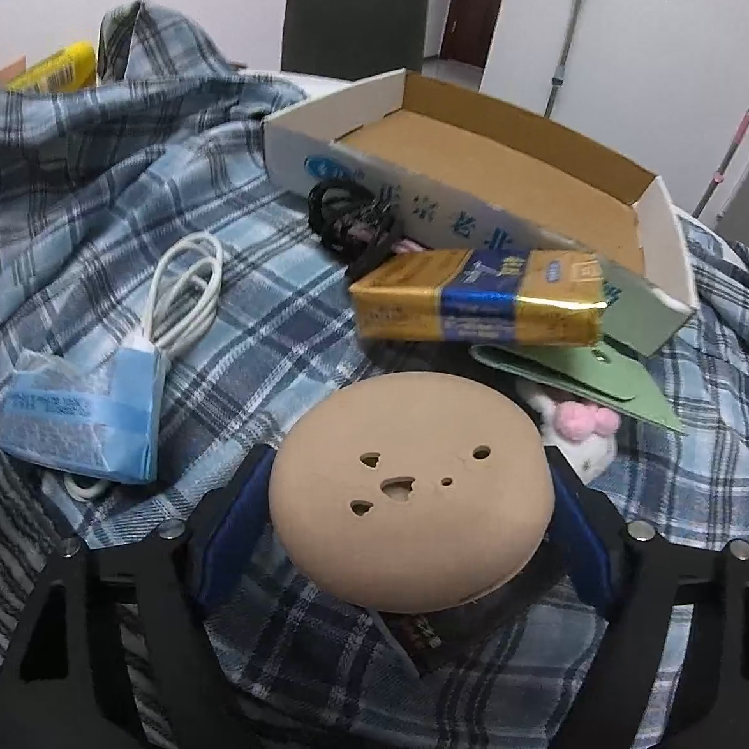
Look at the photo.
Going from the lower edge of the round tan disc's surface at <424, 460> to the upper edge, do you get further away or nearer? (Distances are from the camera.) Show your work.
Normal (right, down, forward): (-0.10, -0.73, -0.68)
Result: Further away.
